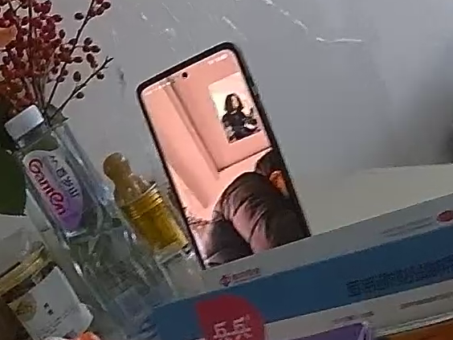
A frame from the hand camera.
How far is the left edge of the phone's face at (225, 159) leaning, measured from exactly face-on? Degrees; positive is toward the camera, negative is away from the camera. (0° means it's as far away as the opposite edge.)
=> -21
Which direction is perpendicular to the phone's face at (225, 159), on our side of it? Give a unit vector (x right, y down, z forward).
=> [-0.36, 0.08, -0.93]
